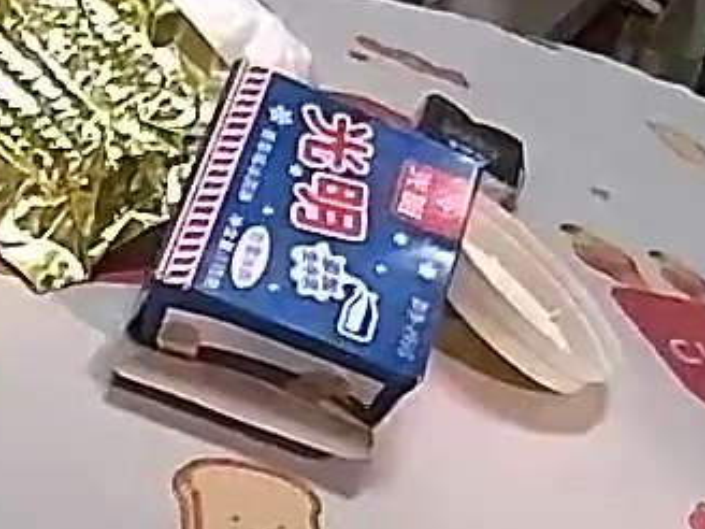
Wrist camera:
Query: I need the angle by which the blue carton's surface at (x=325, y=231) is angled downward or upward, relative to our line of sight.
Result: 31 degrees upward.
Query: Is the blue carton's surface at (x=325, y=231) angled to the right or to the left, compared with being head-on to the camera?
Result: To the right.
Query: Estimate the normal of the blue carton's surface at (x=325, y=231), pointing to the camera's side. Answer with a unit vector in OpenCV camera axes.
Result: x=0.29, y=-0.47, z=-0.83
